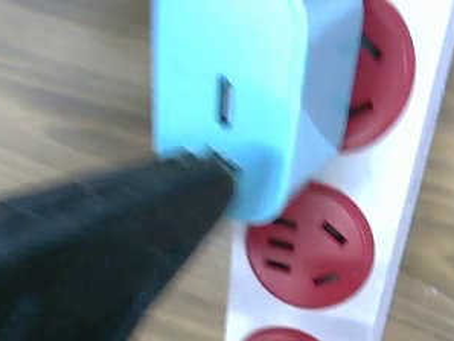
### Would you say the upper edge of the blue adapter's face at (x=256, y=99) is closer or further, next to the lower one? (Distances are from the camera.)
closer

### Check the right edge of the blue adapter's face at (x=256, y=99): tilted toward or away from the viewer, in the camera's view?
toward

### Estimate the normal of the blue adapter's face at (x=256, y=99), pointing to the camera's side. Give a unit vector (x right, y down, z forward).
x=-0.44, y=0.27, z=-0.86

